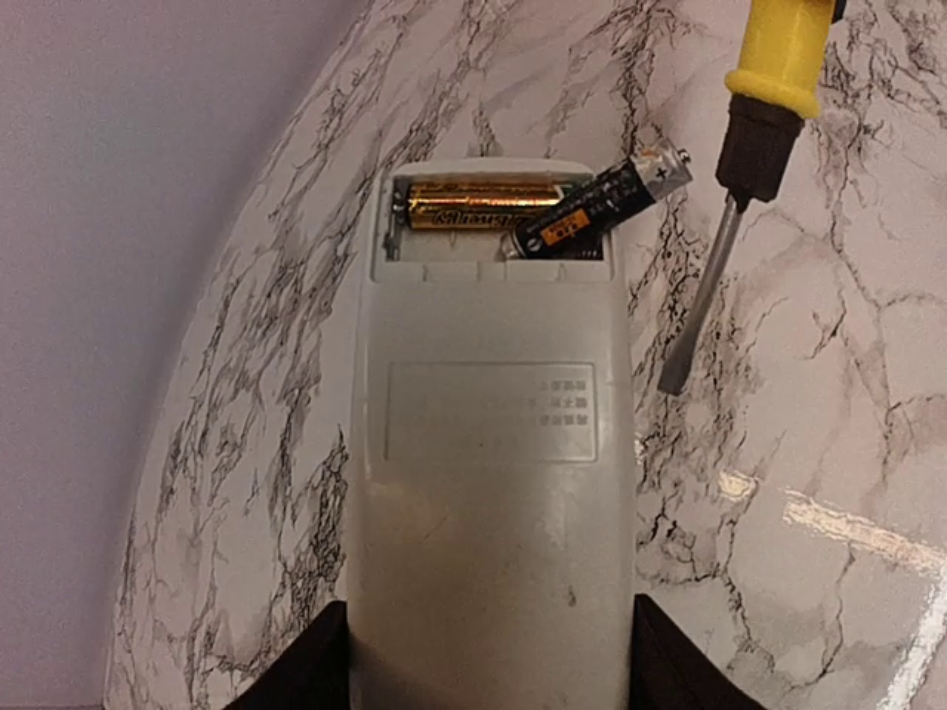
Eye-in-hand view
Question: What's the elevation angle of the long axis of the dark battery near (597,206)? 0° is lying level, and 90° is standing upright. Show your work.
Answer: Ends: left (506,259); right (689,156)
Axis, right to left (right, down, forward): (-0.79, 0.42, 0.44)
Up: (-0.53, -0.29, -0.80)
Result: 3°

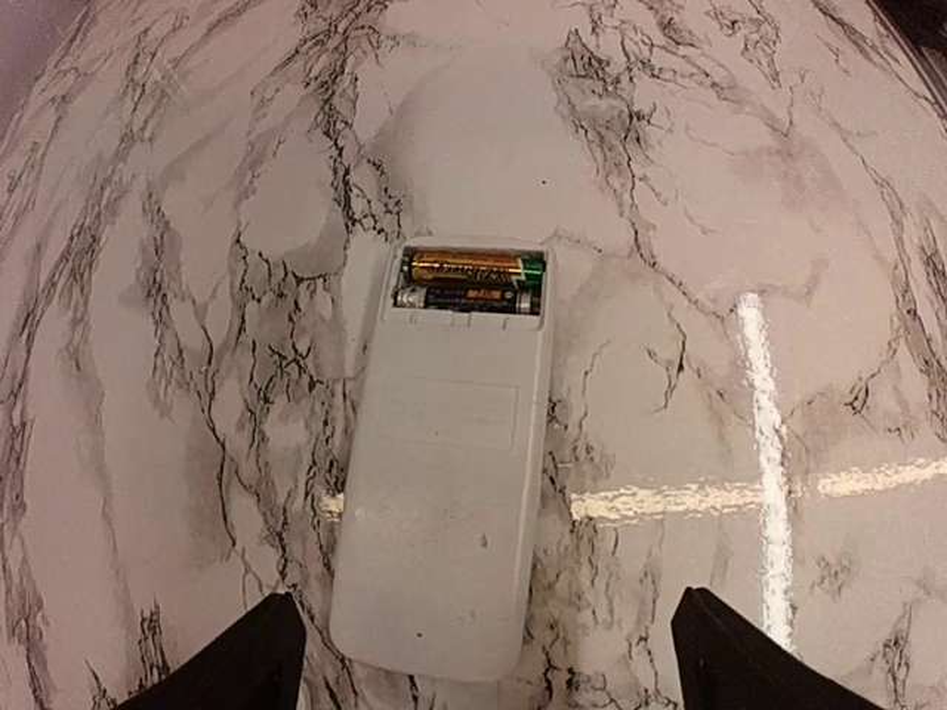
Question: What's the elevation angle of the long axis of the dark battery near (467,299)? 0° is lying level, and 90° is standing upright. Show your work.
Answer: Ends: left (395,295); right (539,303)
Axis, right to left (right, down, forward): (-0.99, -0.07, 0.13)
Up: (-0.13, -0.31, -0.94)
Result: 2°

